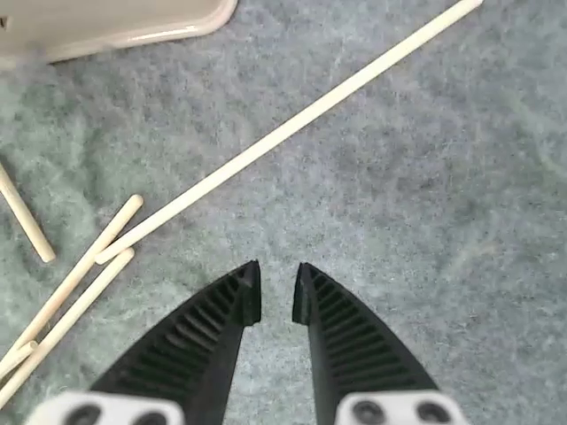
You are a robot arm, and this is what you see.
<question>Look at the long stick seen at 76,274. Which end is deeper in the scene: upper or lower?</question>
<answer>Lower</answer>
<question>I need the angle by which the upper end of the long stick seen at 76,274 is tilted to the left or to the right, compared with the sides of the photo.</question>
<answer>Right by 38°</answer>
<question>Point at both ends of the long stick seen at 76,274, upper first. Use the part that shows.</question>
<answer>140,195 and 2,368</answer>
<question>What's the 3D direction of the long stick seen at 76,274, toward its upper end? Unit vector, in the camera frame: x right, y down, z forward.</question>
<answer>(0.65, -0.75, -0.11)</answer>
